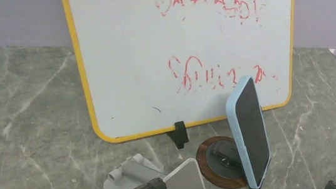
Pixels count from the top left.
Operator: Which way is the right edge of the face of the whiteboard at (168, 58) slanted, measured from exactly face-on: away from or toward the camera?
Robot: Away
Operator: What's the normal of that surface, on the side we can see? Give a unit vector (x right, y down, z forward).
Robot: (0.41, 0.09, -0.91)
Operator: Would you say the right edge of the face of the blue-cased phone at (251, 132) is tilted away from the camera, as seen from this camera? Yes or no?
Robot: Yes
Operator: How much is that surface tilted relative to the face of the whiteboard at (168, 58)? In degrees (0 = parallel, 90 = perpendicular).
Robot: 29 degrees
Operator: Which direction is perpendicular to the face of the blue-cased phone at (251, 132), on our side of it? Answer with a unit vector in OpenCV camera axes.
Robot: (0.79, -0.03, -0.62)
